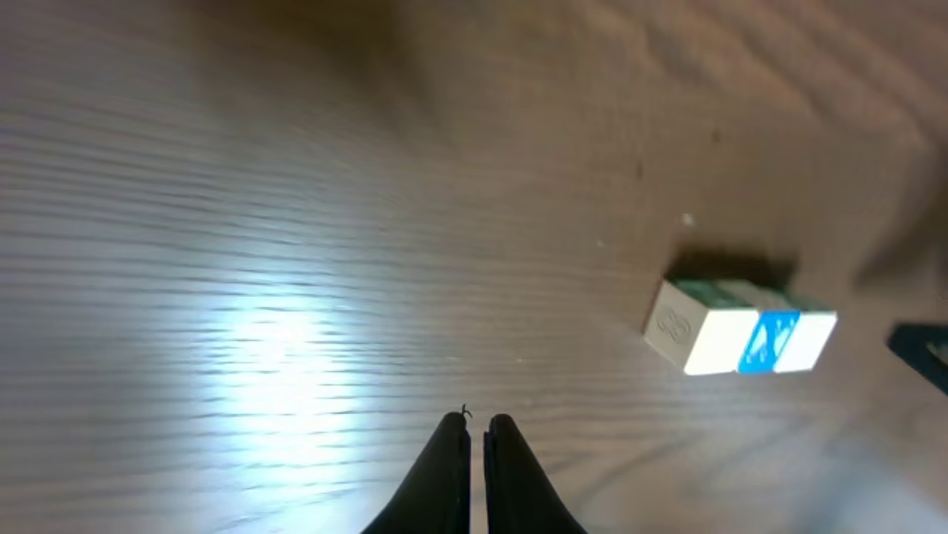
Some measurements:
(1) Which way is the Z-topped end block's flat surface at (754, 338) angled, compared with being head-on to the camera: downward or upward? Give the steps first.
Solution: Normal (right, down, forward): (0.35, 0.40, -0.85)
Result: downward
